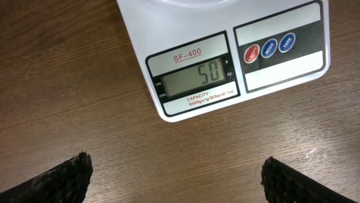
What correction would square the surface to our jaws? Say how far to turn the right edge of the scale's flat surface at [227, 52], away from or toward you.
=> Turn it 1° toward me.
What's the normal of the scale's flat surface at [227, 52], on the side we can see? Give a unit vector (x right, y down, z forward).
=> (0.01, 0.31, -0.95)
